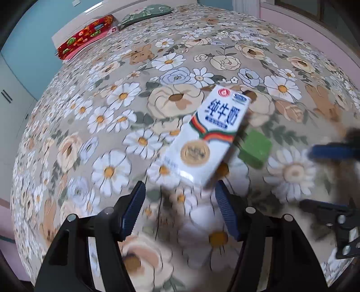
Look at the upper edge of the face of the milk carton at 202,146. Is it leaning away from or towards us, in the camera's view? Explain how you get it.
Normal (right, down, forward): x=-0.13, y=-0.45, z=-0.88
Result: away from us

